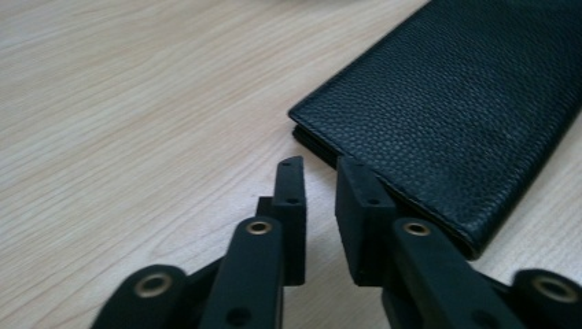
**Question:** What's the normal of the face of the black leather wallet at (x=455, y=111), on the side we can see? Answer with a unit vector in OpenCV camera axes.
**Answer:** [-0.08, -0.53, -0.84]

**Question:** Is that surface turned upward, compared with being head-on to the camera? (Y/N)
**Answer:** Y

